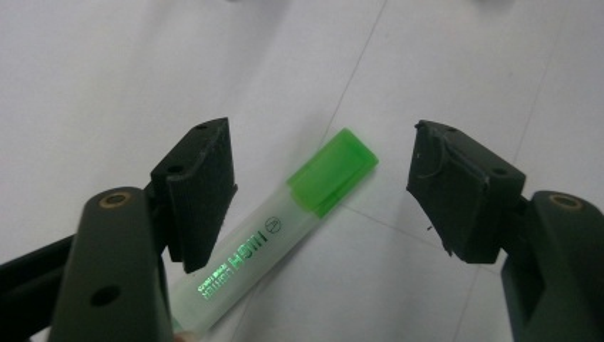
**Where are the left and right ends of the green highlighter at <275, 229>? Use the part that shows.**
<173, 328> and <363, 143>

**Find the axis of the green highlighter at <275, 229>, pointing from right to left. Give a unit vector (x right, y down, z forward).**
x=-0.72, y=0.69, z=-0.11

